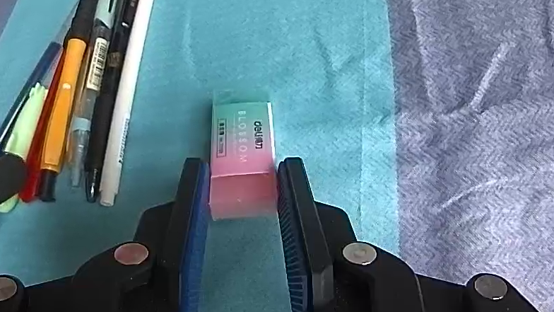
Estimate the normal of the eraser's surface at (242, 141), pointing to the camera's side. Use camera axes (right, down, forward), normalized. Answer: x=-0.02, y=-0.69, z=-0.72
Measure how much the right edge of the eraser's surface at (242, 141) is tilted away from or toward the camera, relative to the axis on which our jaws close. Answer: toward by 4°
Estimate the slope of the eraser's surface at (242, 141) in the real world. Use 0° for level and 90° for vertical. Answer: 26°
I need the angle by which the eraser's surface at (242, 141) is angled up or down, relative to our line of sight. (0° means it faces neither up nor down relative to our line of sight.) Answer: up by 46°
